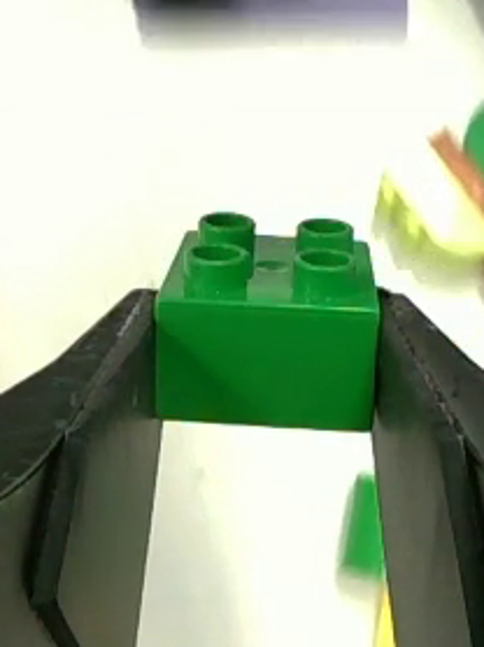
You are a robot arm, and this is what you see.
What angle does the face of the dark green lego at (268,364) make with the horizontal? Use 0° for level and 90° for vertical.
38 deg.
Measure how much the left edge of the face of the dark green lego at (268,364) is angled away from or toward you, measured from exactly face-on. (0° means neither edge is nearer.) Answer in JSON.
{"direction": "away", "degrees": 4}
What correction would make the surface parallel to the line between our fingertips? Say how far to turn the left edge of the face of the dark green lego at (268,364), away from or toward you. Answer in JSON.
{"turn": "toward", "degrees": 3}
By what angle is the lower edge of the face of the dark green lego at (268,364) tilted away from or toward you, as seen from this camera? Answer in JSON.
{"direction": "away", "degrees": 27}
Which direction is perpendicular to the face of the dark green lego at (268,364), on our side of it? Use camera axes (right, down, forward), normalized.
(-0.09, 0.42, -0.91)
